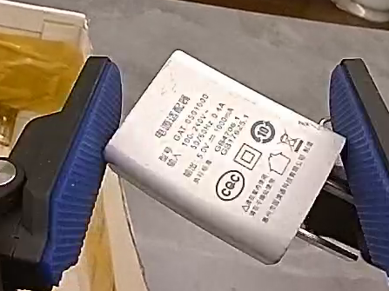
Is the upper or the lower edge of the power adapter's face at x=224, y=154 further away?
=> Upper.
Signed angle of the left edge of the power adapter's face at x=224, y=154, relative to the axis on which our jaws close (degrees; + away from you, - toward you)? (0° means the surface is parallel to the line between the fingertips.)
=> -3
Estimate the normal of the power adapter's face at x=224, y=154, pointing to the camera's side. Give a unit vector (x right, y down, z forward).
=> (0.01, -0.27, -0.96)
